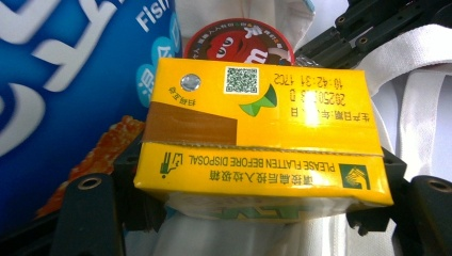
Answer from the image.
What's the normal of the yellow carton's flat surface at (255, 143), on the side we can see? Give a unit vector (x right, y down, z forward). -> [0.02, -0.37, -0.93]
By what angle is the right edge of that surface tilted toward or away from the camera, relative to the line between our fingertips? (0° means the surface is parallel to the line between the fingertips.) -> 1° away from the camera
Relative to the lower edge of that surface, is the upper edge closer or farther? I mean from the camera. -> farther
